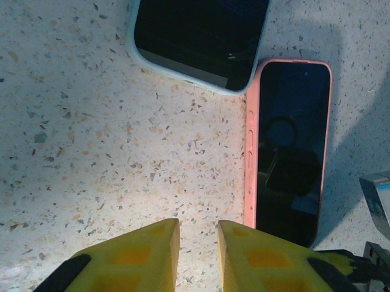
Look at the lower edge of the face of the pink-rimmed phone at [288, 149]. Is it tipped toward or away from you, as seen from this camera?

away

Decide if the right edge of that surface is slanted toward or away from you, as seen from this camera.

away

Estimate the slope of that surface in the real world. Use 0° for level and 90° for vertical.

4 degrees

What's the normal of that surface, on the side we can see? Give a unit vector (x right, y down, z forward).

[0.43, 0.16, -0.89]

